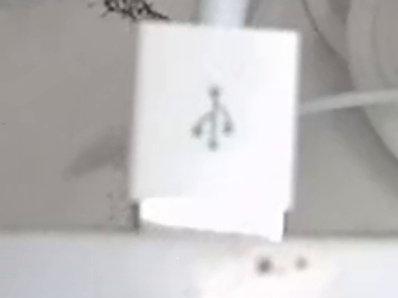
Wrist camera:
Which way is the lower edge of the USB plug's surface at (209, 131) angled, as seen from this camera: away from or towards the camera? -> towards
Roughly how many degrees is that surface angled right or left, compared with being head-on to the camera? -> 4 deg right
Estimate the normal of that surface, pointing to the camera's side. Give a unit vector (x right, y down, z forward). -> x=0.05, y=-0.13, z=-0.99
